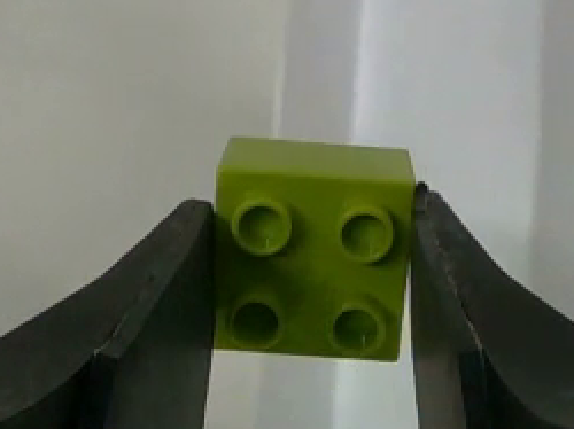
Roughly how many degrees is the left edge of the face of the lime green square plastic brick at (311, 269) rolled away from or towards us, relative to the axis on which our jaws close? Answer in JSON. {"direction": "away", "degrees": 2}
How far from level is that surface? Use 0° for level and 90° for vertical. 49 degrees
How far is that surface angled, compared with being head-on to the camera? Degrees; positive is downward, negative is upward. 21
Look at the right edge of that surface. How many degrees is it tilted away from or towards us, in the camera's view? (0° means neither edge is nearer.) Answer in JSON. {"direction": "towards", "degrees": 4}
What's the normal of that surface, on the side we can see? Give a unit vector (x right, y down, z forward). [-0.09, 0.30, -0.95]
